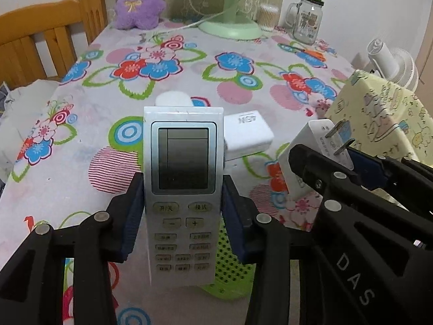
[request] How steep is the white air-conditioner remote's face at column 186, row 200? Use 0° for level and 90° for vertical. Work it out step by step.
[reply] Normal (right, down, forward): (0.23, 0.17, -0.96)
Up: (0.14, -0.55, -0.82)
Result: 44 degrees
